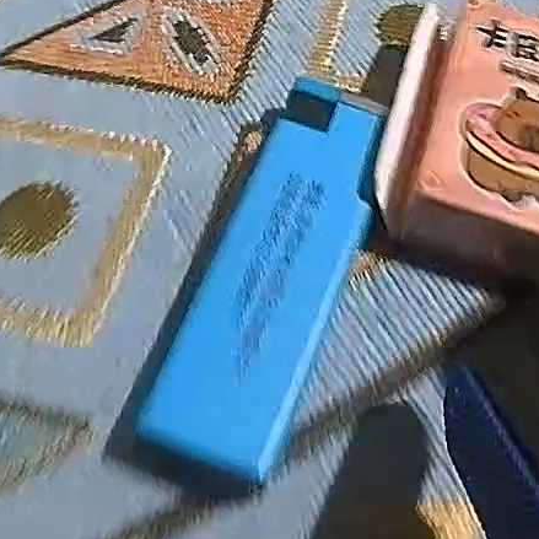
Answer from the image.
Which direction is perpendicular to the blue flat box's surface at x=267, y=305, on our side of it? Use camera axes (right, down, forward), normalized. [0.10, -0.41, -0.91]
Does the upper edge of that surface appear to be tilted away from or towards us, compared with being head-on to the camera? Away
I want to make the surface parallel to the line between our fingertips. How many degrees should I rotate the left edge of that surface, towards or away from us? 0 deg
